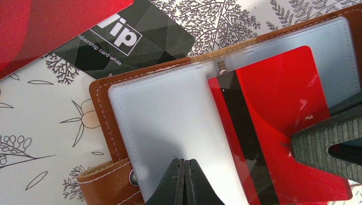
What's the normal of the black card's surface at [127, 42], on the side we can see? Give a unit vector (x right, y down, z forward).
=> x=0.34, y=-0.02, z=-0.94
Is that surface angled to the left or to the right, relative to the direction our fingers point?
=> to the right
